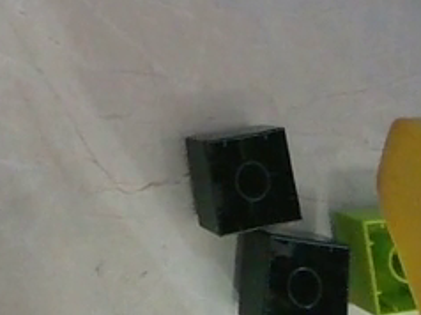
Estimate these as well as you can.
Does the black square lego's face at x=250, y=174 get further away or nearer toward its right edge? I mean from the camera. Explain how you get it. Normal (right, down, forward): x=0.35, y=0.08, z=-0.93
Result: Further away.
